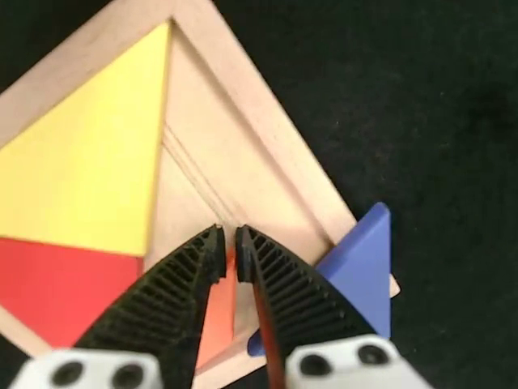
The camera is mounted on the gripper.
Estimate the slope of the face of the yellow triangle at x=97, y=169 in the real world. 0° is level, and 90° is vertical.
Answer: 1°
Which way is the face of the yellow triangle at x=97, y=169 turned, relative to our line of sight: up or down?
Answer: down
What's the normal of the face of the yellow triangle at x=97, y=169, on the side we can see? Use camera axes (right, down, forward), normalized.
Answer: [0.08, 0.38, -0.92]
